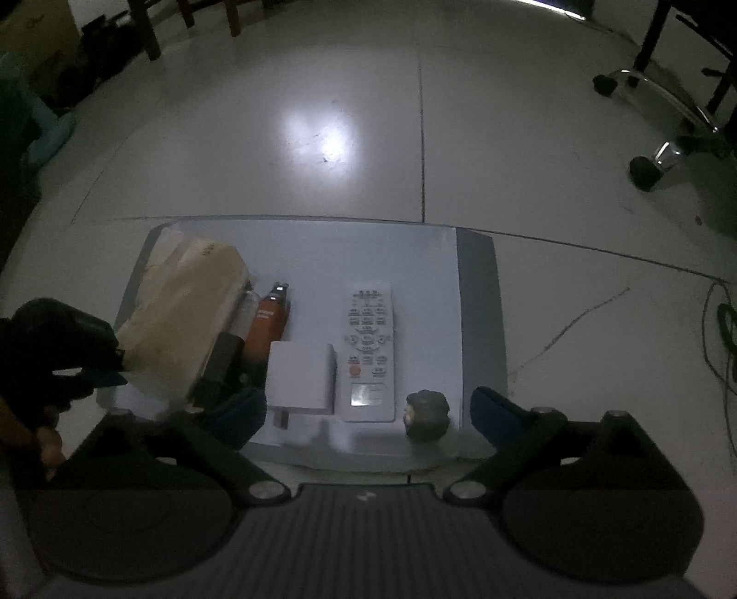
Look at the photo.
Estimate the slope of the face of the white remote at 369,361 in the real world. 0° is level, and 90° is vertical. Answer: 4°.
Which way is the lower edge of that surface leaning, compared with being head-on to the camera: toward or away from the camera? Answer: Toward.
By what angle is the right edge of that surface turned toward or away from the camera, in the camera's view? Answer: 1° toward.
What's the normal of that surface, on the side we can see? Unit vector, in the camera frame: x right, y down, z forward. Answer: x=-0.01, y=-0.39, z=-0.92
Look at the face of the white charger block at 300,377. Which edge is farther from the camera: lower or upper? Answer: Upper.
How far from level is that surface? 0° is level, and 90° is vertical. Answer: 3°.
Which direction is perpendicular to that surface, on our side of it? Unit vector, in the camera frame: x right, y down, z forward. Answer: x=-0.03, y=-0.49, z=-0.87
